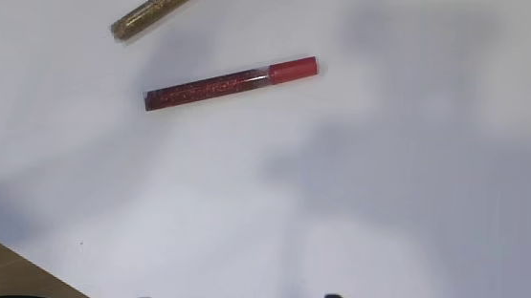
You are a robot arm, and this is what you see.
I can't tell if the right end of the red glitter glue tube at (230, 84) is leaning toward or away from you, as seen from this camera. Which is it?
Toward me.
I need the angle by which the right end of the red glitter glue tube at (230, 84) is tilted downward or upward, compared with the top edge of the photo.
12° upward.
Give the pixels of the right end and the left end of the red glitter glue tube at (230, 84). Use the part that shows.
(317, 64) and (144, 102)
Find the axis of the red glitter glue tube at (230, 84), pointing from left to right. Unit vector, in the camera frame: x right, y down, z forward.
(0.97, -0.17, -0.15)
